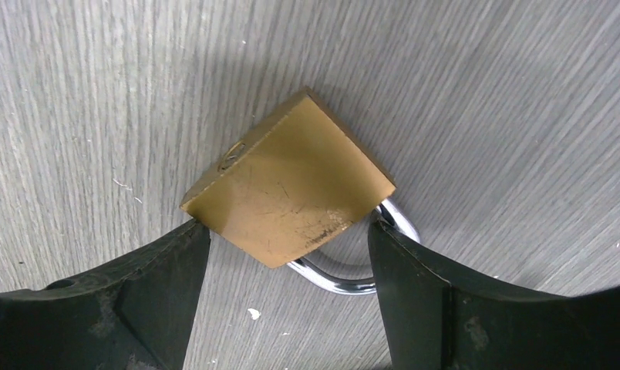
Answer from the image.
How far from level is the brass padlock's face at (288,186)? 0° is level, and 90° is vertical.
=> 3°.
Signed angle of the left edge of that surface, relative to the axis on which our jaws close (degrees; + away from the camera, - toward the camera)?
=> 2
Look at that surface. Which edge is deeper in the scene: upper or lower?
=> Lower.
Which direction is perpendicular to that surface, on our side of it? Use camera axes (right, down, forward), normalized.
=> [0.01, 0.54, -0.84]
